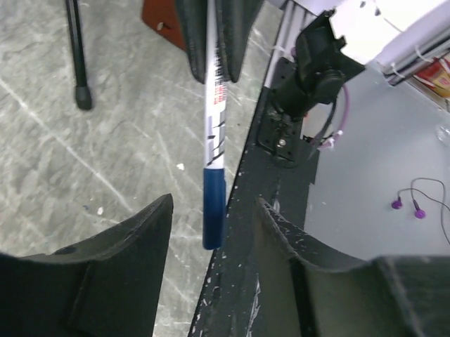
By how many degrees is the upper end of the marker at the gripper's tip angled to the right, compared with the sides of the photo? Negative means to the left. 0
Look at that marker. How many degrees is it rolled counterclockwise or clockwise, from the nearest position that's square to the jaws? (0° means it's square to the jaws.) 1° counterclockwise.
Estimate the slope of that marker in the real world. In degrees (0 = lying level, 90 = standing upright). 29°.
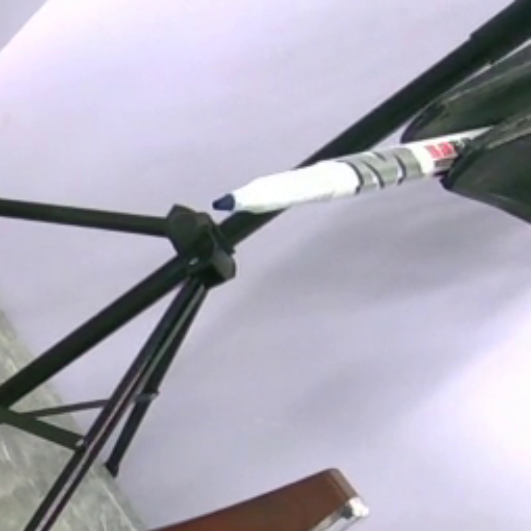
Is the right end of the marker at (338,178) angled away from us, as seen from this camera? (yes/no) Yes.
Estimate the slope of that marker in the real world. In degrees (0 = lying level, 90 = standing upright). 38°.
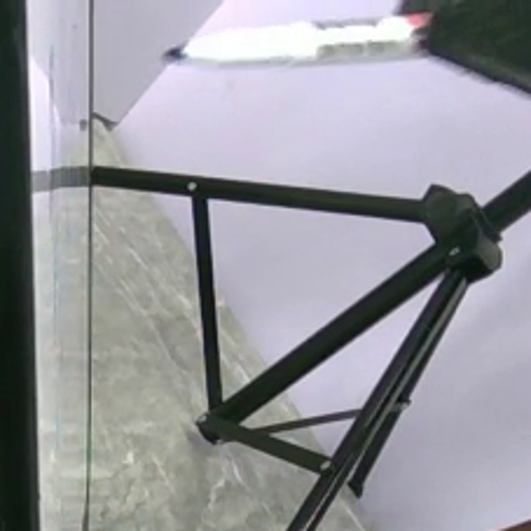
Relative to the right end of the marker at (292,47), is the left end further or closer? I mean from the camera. Closer.
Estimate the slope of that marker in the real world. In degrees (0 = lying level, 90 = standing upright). 37°.
